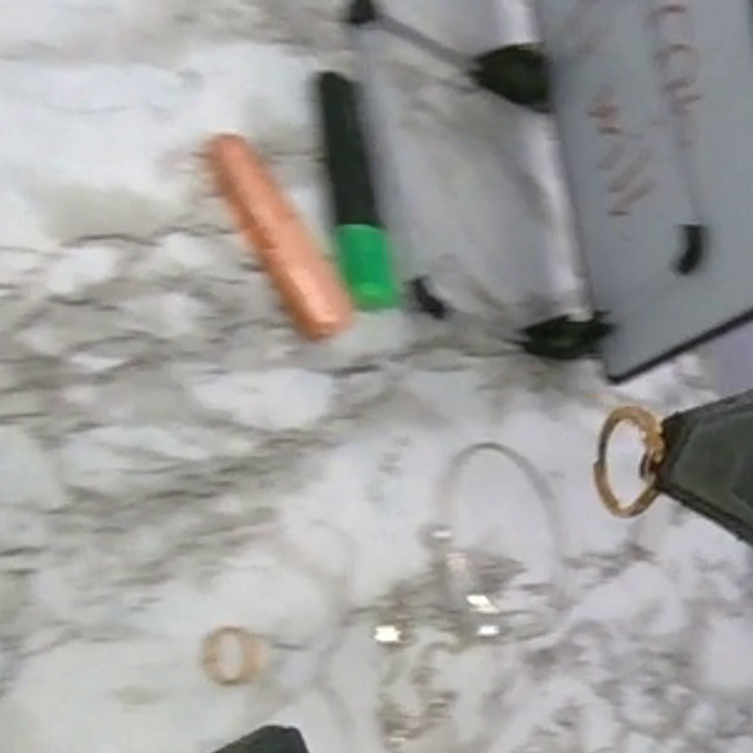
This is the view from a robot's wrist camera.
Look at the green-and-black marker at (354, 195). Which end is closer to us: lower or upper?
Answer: Lower.
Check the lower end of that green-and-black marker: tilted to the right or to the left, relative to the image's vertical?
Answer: Right.
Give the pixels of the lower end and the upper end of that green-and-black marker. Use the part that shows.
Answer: (375, 310) and (332, 72)
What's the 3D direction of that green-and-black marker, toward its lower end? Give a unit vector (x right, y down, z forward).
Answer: [0.14, 0.94, -0.30]
